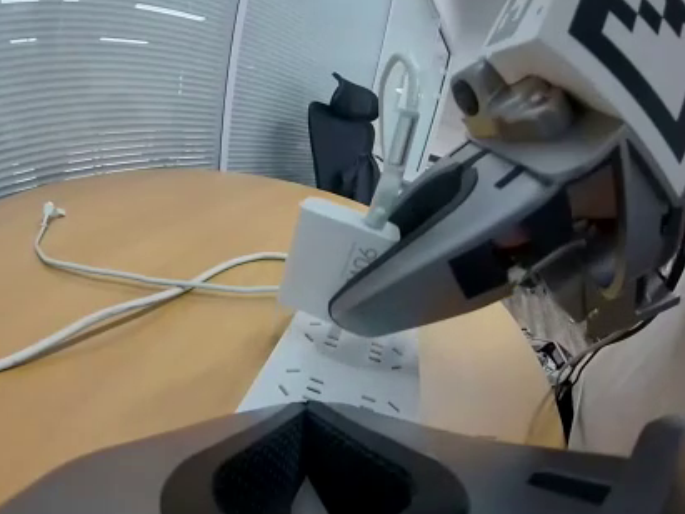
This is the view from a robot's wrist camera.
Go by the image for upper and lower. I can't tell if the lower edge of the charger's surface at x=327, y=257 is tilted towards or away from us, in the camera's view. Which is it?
away
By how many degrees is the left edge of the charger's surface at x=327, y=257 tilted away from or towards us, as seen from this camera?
13 deg away
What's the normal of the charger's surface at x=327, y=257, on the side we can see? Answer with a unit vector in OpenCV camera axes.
x=-0.16, y=0.29, z=-0.94
